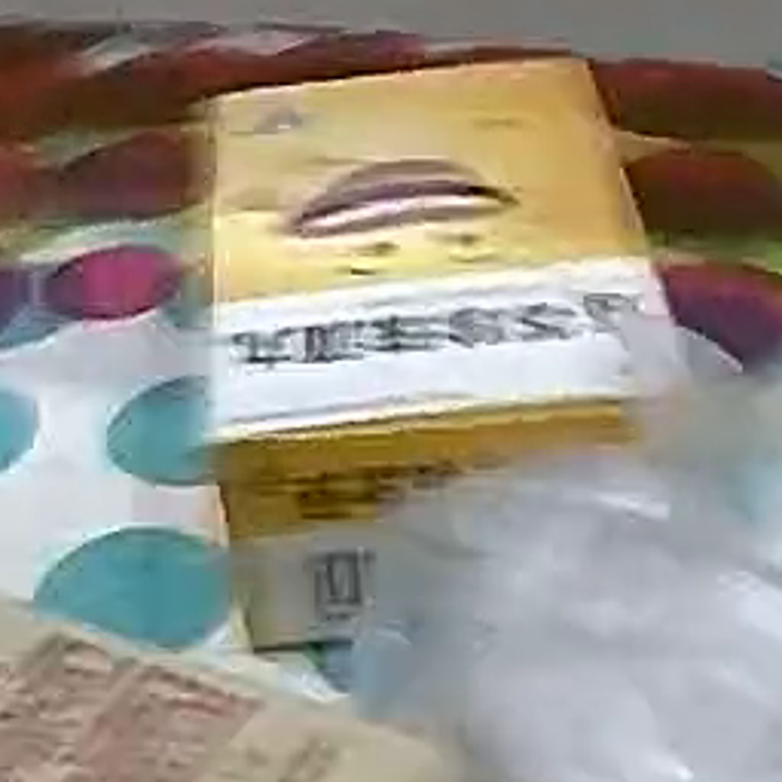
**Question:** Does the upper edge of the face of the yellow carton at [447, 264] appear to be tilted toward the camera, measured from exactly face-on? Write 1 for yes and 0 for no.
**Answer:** 0

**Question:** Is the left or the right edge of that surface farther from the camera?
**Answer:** Left

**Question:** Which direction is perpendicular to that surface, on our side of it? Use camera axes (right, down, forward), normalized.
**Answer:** [-0.10, -0.82, -0.56]

